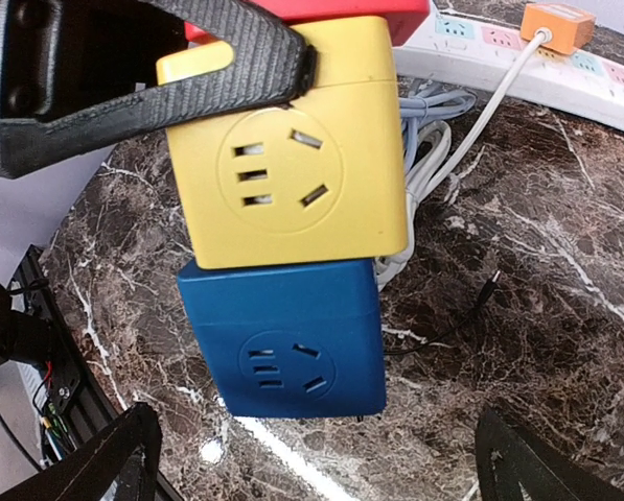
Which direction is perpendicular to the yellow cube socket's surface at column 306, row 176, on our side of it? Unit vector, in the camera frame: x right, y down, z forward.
(-0.11, 0.40, -0.91)
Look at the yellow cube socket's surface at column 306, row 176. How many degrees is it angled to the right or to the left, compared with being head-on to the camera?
left by 7 degrees
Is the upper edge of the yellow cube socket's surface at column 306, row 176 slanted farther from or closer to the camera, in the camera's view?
closer
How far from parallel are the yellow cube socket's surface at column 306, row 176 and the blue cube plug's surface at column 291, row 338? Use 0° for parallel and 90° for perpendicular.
1 degree
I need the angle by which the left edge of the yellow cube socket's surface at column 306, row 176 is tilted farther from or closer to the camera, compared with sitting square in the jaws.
farther by 4 degrees
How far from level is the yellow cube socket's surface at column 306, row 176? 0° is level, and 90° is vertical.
48 degrees
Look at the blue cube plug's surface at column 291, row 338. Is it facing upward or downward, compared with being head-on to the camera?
down
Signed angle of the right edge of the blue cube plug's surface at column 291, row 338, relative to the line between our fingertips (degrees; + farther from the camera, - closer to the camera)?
-4
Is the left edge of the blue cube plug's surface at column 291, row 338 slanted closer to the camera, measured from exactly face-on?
no
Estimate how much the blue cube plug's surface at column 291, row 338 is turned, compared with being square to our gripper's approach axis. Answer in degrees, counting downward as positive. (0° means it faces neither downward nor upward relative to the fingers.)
-3
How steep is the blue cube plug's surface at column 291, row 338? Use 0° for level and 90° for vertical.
47 degrees
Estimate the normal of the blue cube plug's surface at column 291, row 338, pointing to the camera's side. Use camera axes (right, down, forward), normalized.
(-0.11, 0.38, -0.92)
